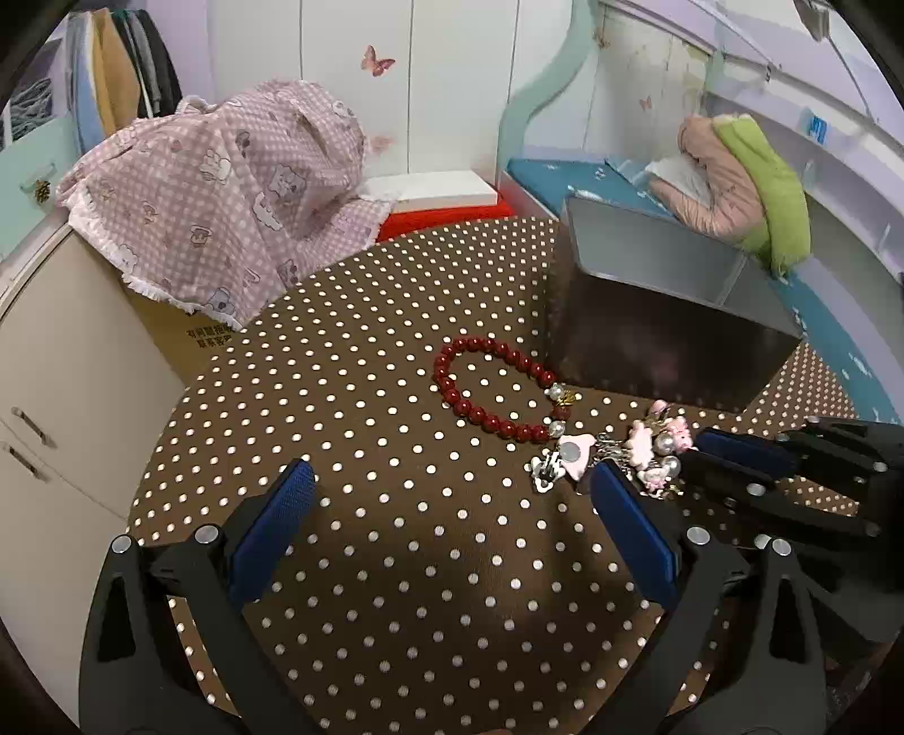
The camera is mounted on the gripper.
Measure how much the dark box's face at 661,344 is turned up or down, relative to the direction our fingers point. Down by 33 deg
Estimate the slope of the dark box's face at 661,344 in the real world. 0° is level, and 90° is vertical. 90 deg
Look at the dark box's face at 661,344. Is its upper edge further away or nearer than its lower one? Nearer
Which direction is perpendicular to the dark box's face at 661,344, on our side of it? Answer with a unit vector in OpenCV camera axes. (-0.20, 0.74, -0.64)
